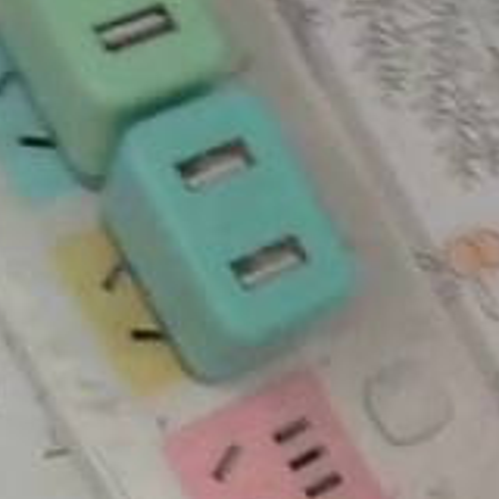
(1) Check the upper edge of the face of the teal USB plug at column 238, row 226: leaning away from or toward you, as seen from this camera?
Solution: Away
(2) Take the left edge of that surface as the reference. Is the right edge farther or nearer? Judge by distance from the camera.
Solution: Farther
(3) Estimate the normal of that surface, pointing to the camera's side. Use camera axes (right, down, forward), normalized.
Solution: x=0.20, y=-0.26, z=-0.95
